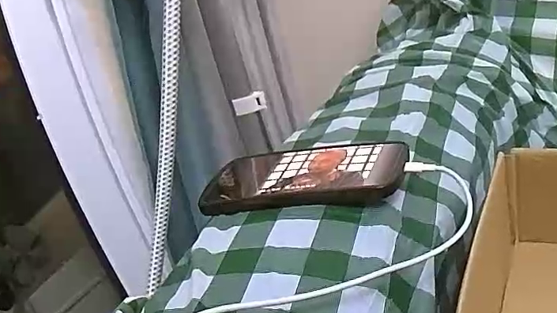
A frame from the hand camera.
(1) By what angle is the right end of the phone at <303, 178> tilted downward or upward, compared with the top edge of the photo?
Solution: Upward by 6 deg
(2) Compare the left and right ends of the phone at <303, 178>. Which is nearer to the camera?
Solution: The right end
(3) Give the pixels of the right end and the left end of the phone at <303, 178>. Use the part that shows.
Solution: <409, 170> and <198, 192>
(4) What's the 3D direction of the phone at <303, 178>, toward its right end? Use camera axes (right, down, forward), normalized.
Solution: [0.92, -0.08, -0.37]
